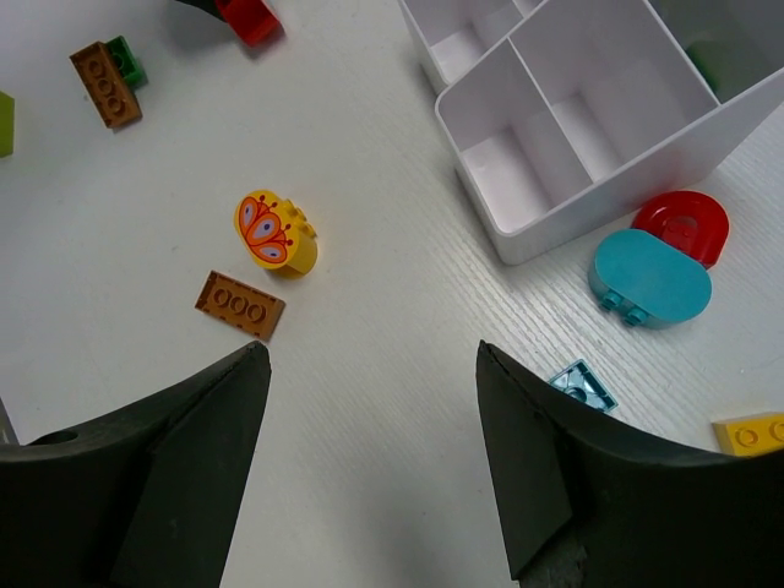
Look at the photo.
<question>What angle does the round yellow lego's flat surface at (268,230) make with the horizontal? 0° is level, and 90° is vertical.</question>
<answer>1°.</answer>
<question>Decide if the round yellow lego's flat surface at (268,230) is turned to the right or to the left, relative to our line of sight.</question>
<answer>Left.</answer>
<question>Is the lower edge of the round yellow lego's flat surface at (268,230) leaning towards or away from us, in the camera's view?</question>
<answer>Towards.</answer>
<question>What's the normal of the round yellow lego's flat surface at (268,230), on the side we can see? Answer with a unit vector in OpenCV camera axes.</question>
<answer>x=-0.25, y=-0.21, z=-0.94</answer>
